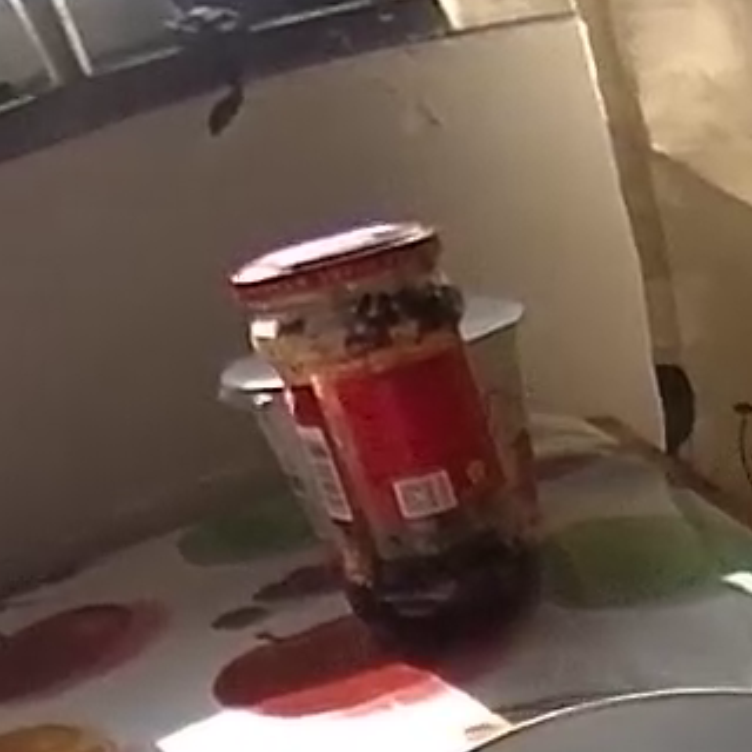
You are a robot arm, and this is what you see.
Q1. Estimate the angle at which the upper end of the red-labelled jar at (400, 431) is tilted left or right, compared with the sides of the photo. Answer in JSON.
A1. {"direction": "left", "degrees": 20}

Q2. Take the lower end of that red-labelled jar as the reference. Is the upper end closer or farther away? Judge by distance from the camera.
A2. Closer

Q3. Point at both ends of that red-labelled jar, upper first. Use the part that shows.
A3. (326, 236) and (468, 630)

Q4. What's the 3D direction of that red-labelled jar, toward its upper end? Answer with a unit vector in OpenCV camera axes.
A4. (-0.30, -0.93, -0.20)

